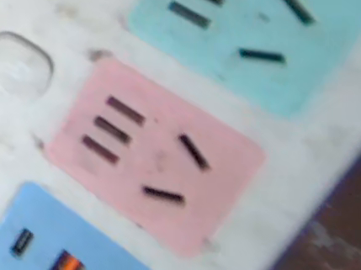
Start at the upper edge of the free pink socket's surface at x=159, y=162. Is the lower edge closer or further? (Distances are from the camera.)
Further
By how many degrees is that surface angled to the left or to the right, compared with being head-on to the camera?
2 deg right
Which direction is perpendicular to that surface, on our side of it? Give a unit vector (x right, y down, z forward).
(0.07, 0.40, -0.91)
